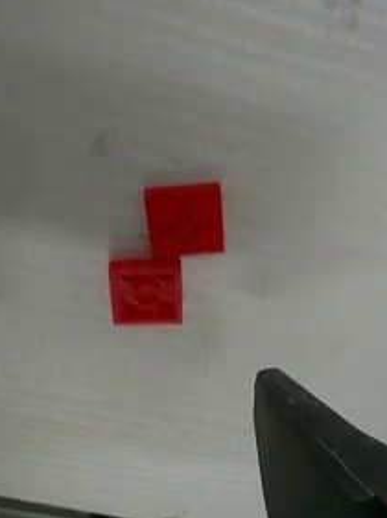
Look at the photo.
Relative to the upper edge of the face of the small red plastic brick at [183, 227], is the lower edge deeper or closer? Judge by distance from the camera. deeper
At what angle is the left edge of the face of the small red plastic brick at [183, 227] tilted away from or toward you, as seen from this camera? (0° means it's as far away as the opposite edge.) 3° toward
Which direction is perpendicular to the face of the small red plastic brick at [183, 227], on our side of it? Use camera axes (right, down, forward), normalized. (0.05, 0.51, -0.86)
